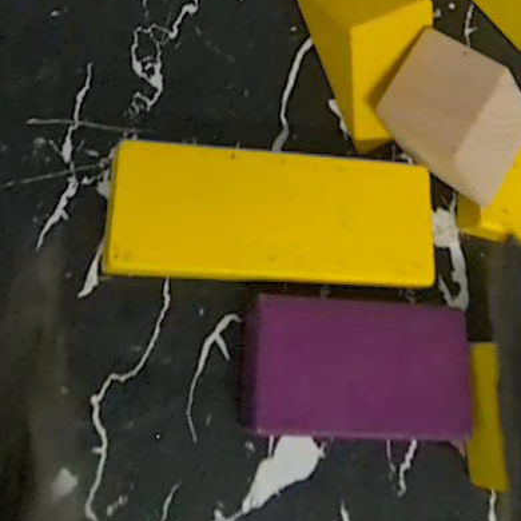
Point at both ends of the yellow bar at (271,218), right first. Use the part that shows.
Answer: (435,236) and (108,199)
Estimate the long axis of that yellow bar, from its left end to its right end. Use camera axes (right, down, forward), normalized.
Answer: x=0.96, y=0.09, z=0.25
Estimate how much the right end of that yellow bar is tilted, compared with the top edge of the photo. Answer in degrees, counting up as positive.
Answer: -7
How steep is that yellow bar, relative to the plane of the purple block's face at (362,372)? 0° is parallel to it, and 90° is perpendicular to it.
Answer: 0°.
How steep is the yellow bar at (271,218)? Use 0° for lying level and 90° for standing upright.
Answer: 0°.
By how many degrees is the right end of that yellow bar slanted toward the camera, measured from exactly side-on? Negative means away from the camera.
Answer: -15
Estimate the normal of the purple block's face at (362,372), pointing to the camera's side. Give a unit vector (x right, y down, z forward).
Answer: x=0.25, y=-0.08, z=-0.96
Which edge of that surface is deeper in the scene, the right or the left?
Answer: The right edge.
